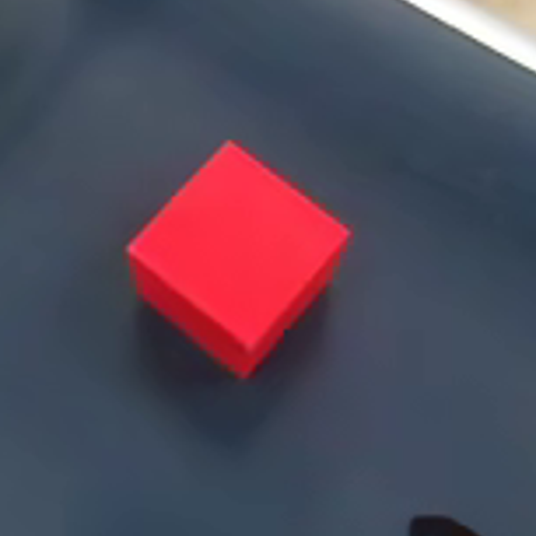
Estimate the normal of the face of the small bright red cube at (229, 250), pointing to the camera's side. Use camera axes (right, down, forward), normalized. [0.06, -0.29, -0.95]
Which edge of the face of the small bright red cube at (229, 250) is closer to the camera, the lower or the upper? Lower.
